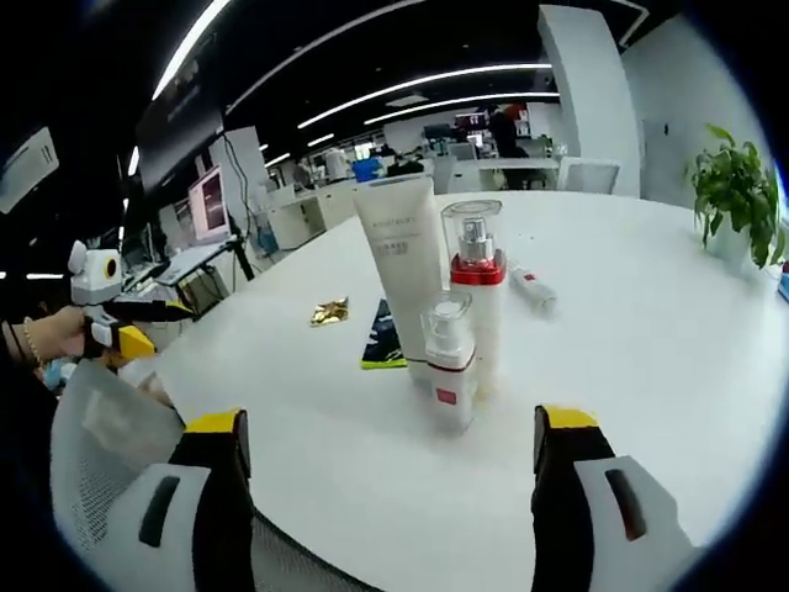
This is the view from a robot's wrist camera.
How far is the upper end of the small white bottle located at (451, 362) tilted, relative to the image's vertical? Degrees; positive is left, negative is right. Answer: 3
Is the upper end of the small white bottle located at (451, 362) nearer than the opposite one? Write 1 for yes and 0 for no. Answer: 1
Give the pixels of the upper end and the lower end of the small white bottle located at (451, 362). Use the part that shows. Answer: (446, 291) and (454, 432)
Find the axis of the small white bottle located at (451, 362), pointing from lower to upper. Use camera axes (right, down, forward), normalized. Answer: (-0.17, -0.90, -0.39)
